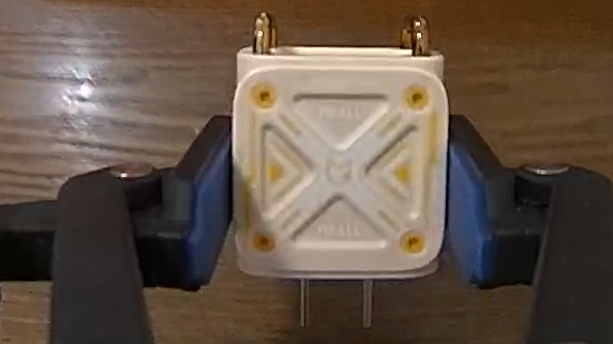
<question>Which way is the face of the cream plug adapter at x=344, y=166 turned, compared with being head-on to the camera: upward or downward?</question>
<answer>Downward</answer>
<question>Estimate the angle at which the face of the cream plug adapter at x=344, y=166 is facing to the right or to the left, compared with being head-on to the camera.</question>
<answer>4° to the right</answer>
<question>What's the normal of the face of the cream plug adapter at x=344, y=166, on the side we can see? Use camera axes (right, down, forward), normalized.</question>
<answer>(0.02, 0.21, -0.98)</answer>
